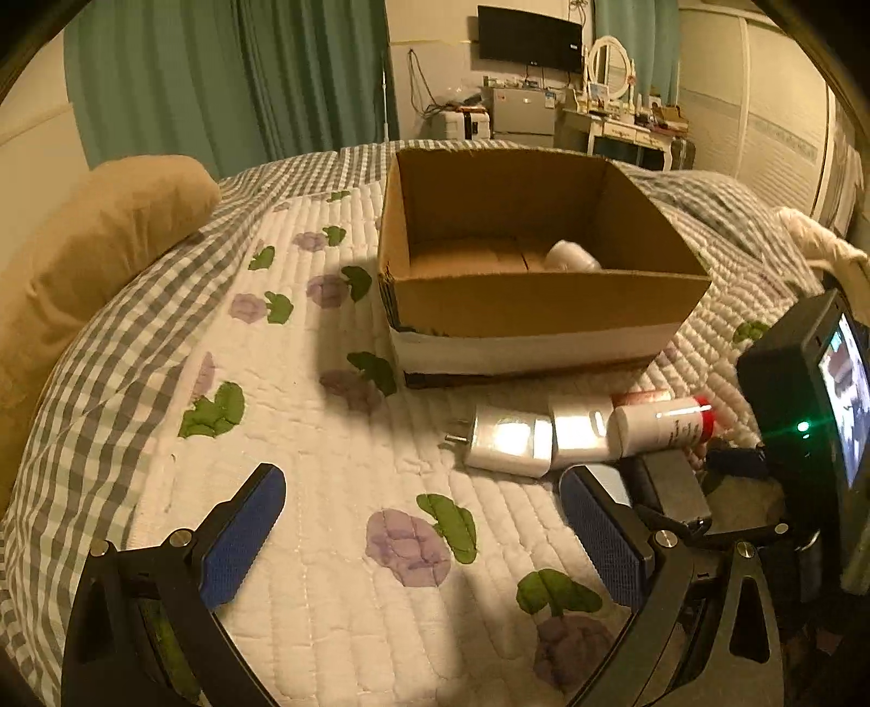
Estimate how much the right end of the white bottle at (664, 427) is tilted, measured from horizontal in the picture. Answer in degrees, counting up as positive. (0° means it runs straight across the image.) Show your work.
Ends: right (714, 416); left (612, 435)
Result: 10

